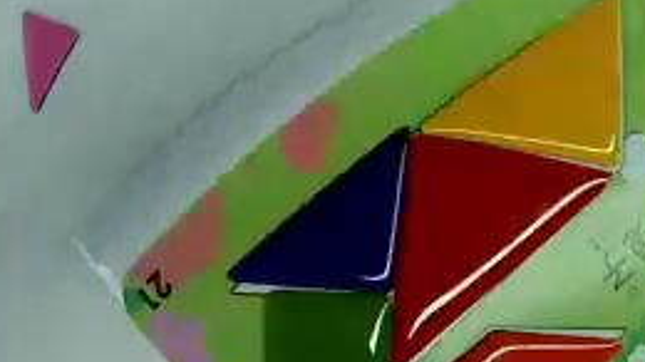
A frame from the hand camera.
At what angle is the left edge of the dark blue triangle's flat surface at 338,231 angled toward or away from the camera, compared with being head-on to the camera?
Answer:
5° toward the camera
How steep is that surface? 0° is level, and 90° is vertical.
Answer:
1°
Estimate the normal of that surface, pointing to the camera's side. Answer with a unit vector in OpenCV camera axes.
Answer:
(0.05, -0.12, -0.99)
